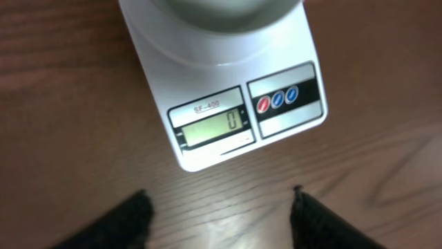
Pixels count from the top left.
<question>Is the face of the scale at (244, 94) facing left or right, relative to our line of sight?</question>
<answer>Right.</answer>
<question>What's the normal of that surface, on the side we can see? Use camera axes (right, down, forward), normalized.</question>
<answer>x=0.20, y=0.17, z=-0.97</answer>
